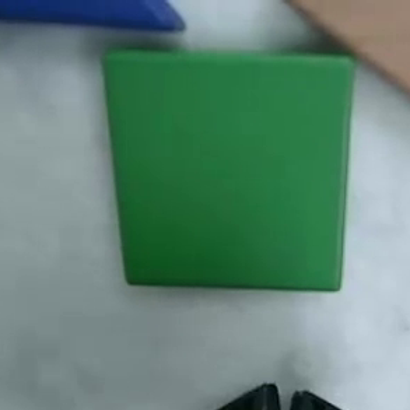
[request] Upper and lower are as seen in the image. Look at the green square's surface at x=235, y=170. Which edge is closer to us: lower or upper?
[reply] upper
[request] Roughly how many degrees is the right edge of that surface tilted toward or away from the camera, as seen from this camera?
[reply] toward by 10 degrees
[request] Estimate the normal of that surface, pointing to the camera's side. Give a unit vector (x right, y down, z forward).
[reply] x=-0.22, y=0.20, z=-0.95
